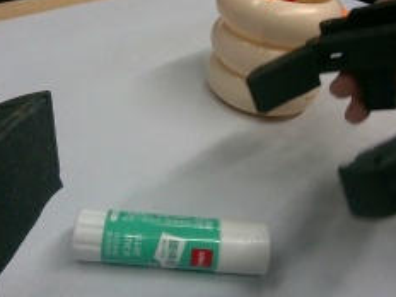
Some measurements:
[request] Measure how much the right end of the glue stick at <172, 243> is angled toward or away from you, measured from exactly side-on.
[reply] 2 degrees away from me
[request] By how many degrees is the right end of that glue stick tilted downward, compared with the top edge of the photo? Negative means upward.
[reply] 5
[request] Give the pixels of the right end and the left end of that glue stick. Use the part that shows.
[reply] <270, 251> and <72, 234>
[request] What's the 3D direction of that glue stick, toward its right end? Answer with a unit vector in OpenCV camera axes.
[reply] [0.99, 0.10, 0.07]
